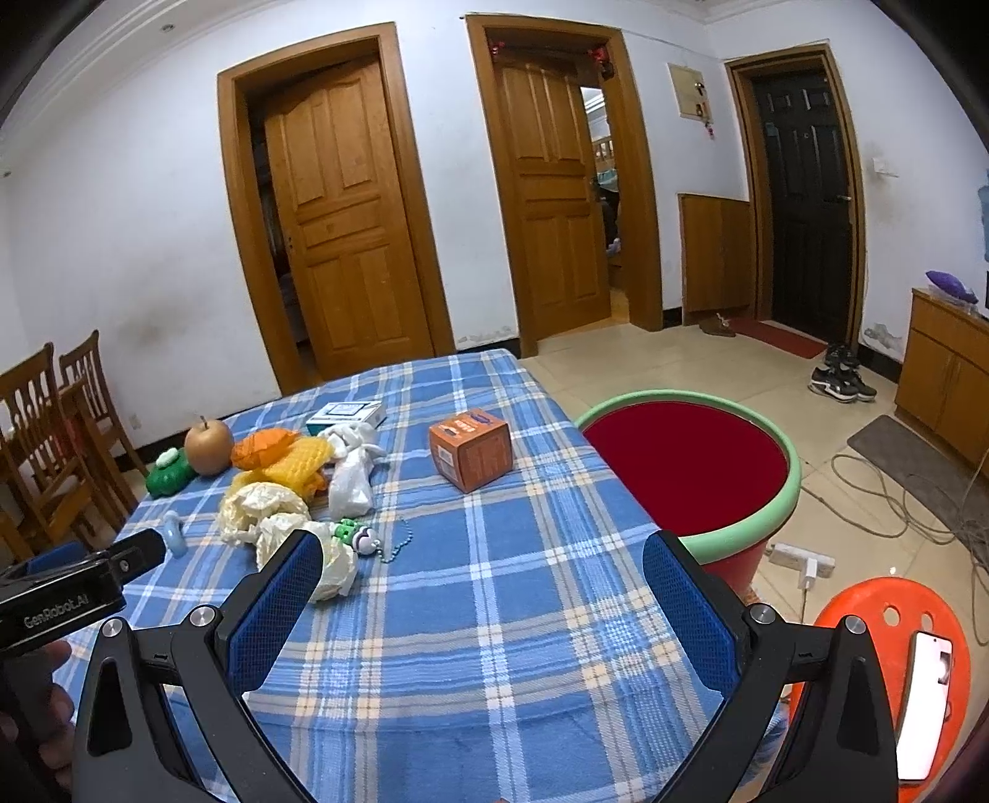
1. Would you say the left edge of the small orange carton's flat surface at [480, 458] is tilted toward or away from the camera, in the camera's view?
Toward the camera
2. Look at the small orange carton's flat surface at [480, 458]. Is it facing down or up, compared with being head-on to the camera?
Down
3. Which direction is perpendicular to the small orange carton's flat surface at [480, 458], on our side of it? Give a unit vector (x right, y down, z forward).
x=0.56, y=0.25, z=-0.79
